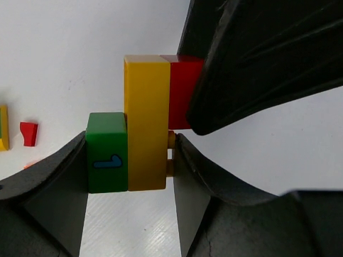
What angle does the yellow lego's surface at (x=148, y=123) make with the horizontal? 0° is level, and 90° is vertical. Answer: 25 degrees
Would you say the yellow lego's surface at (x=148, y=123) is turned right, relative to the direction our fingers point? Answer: Yes
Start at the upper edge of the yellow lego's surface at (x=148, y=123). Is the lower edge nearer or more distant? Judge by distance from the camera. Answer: More distant
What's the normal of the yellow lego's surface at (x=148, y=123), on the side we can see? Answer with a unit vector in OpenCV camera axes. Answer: x=0.20, y=0.36, z=-0.91
